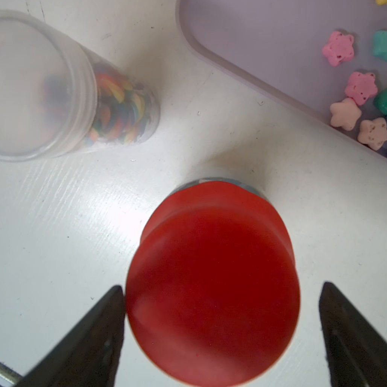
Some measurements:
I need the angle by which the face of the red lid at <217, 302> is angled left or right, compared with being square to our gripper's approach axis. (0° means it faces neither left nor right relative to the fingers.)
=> left by 1°
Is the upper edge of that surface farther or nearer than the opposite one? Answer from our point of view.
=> nearer
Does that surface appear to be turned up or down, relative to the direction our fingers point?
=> up
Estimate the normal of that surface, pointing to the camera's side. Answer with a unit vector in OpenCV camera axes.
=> (-0.12, 0.18, -0.98)
